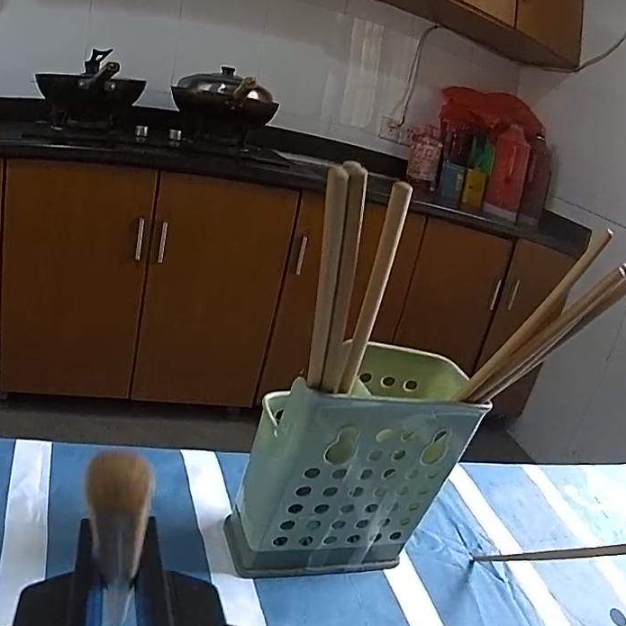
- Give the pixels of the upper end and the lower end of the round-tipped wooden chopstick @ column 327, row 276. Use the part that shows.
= column 338, row 165 and column 312, row 387
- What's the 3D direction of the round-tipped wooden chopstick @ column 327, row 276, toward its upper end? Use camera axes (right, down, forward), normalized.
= (0.09, -0.70, -0.71)
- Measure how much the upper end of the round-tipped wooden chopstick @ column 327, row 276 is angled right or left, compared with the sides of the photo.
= 7° right
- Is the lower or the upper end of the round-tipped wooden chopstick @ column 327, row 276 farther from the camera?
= lower
